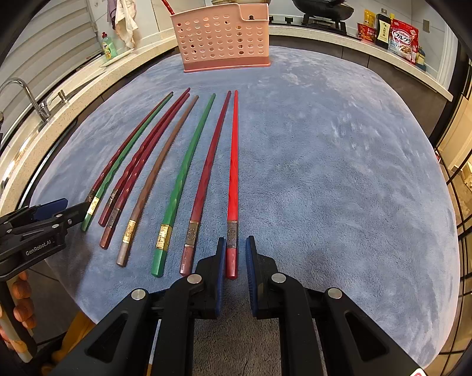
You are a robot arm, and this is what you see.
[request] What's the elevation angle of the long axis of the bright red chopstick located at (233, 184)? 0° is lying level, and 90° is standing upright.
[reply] 0 deg
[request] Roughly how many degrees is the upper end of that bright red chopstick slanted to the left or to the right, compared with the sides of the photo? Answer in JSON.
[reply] {"direction": "right", "degrees": 2}
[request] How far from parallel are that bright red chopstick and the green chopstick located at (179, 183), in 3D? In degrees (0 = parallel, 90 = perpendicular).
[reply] 5 deg
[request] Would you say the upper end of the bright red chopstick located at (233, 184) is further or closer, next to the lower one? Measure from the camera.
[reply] further
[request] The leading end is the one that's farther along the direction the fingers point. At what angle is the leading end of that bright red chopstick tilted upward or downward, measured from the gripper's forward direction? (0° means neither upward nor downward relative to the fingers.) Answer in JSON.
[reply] {"direction": "up", "degrees": 44}
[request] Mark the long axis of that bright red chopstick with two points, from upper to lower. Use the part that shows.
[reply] (236, 90) and (231, 279)
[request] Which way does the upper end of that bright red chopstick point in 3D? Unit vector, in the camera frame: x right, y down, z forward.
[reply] [0.01, -0.82, 0.57]
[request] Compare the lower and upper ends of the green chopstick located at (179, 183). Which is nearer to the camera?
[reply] lower
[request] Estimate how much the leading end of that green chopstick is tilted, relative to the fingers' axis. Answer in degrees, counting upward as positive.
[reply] 44
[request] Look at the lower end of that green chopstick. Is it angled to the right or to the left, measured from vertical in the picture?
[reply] left
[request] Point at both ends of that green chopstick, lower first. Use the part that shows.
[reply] (155, 276) and (214, 93)
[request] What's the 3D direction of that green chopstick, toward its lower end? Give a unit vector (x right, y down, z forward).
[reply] [-0.10, 0.82, -0.56]
